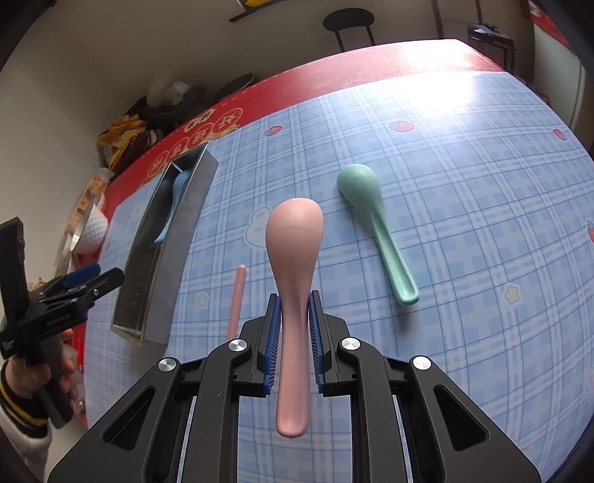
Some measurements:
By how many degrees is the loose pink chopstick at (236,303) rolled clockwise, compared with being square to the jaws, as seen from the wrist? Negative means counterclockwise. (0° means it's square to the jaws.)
7
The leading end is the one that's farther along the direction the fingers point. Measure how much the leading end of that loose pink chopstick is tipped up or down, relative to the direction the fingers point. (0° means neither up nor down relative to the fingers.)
up by 56 deg
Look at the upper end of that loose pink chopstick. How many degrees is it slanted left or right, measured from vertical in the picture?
right by 8 deg
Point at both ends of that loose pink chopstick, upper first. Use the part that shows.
(242,264) and (231,341)
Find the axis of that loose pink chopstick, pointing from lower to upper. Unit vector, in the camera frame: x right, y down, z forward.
x=0.10, y=-0.93, z=0.36
